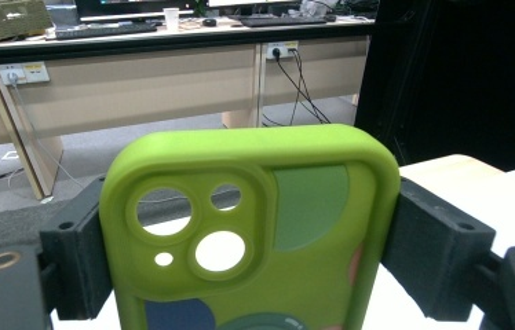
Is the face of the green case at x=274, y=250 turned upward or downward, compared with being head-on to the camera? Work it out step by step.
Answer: Normal (right, down, forward): (0.23, 0.37, -0.90)
Result: downward
